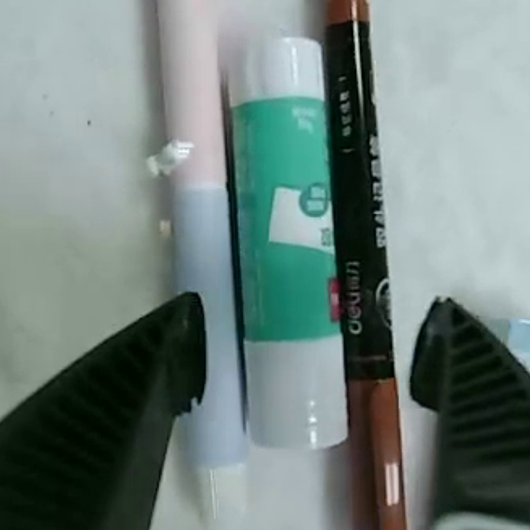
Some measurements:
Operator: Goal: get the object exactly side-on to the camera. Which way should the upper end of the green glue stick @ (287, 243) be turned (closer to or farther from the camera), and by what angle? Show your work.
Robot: Ends: upper (270, 38); lower (303, 449)
Axis, lower to upper (right, down, forward): (-0.08, -1.00, -0.04)
Result: turn it 1 deg farther from the camera
